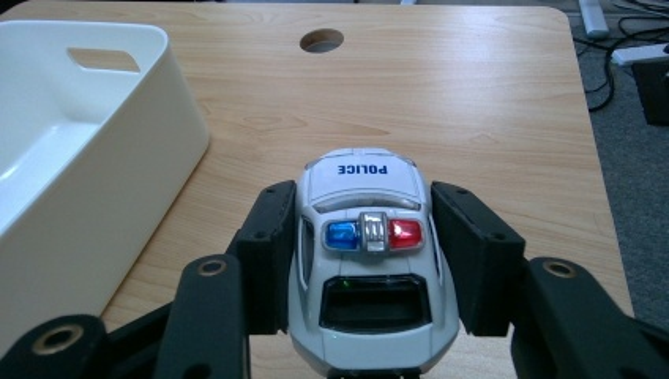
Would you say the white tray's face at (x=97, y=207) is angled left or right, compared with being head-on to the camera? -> right
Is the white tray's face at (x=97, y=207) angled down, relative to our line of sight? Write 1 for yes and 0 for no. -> 1
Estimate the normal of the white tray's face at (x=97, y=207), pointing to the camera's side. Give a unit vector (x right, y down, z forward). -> x=0.96, y=0.24, z=-0.12
